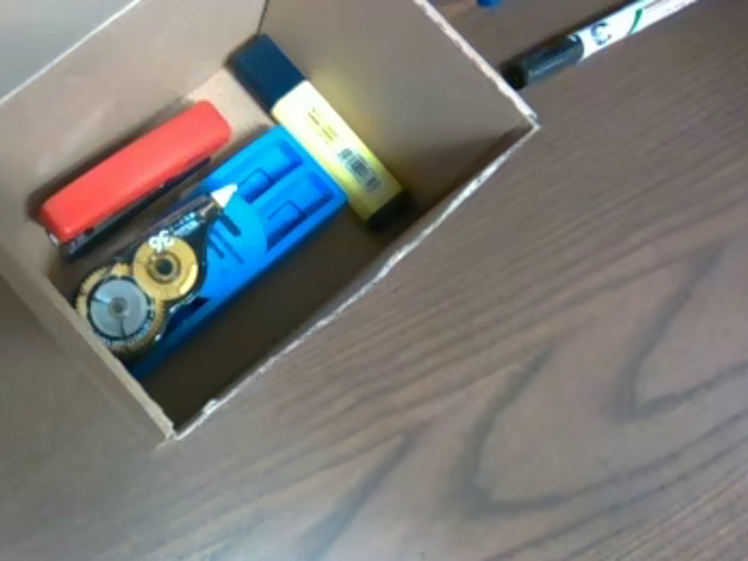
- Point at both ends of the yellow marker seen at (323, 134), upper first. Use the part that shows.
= (244, 49) and (399, 217)
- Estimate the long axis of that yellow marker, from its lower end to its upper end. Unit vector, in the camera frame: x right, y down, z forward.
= [-0.66, -0.75, 0.00]
